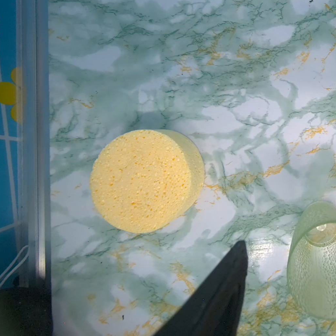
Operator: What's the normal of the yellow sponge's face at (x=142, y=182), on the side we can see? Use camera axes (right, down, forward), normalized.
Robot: x=-0.47, y=0.12, z=-0.87
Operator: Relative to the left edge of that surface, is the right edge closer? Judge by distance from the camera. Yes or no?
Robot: yes
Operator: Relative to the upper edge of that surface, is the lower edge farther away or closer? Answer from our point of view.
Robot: farther away
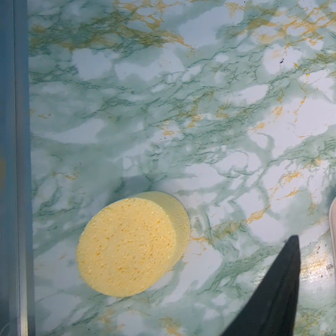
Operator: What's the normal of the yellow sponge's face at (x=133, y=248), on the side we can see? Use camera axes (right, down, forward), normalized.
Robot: x=-0.45, y=0.08, z=-0.89
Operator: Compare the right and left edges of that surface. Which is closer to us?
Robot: right
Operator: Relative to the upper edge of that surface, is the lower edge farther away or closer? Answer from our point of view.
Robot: farther away
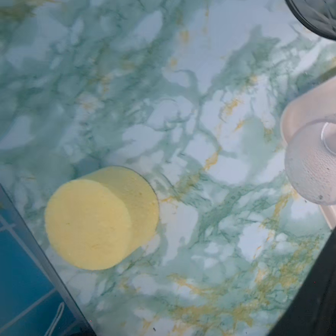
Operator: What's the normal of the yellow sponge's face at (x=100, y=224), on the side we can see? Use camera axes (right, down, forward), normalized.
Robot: x=-0.62, y=0.32, z=-0.71
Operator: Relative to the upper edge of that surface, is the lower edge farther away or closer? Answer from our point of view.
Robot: farther away
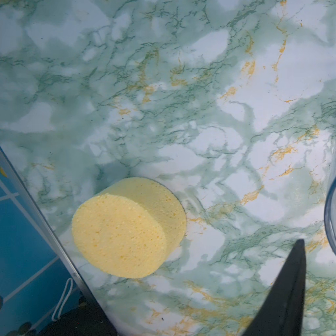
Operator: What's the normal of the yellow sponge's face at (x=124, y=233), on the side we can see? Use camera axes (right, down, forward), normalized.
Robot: x=-0.54, y=0.41, z=-0.73
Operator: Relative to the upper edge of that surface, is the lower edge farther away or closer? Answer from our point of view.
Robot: farther away
